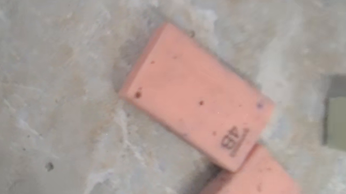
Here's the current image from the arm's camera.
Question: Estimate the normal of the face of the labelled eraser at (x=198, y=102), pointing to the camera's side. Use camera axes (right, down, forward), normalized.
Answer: (0.43, 0.07, -0.90)

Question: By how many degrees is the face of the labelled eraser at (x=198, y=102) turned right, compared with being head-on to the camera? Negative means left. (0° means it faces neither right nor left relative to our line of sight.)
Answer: 29

